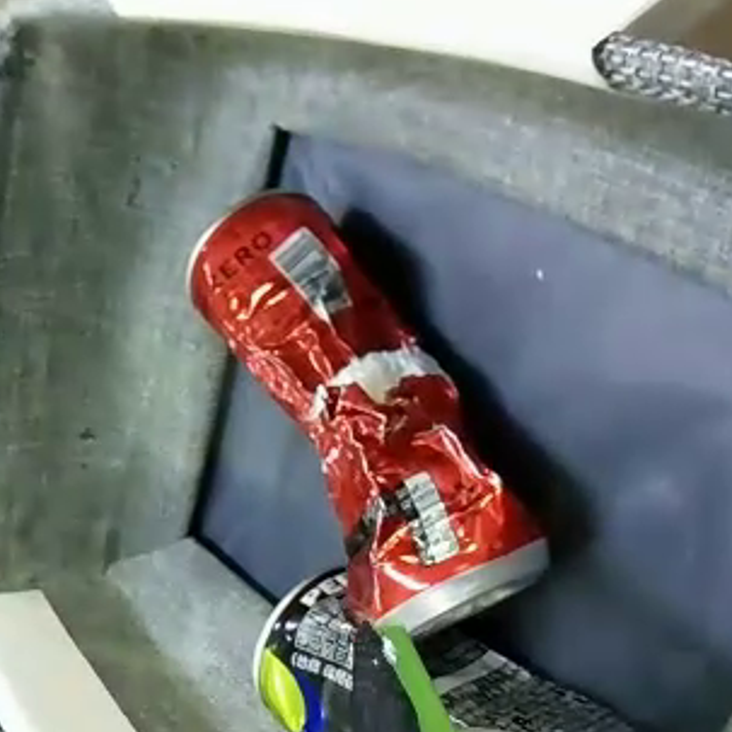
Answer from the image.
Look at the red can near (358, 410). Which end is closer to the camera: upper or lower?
lower
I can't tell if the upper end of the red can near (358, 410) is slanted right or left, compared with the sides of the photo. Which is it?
left
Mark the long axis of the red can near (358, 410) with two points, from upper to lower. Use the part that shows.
(229, 213) and (477, 614)
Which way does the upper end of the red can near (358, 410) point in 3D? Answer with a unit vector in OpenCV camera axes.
[-0.49, -0.75, 0.44]
